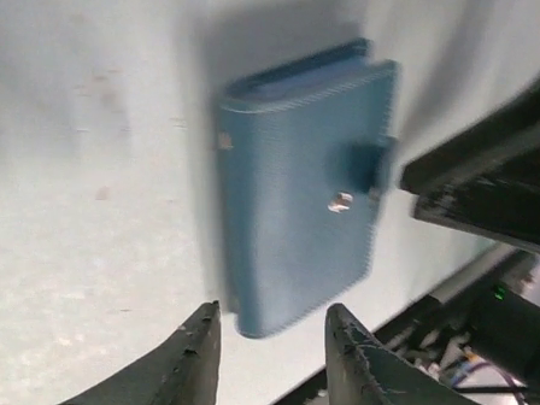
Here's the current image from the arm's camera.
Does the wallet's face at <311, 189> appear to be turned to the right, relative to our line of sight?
Yep.

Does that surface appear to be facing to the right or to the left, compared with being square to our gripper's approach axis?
To the right.

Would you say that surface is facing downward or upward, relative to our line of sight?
Downward.

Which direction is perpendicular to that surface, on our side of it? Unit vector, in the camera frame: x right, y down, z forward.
(0.63, 0.42, -0.65)

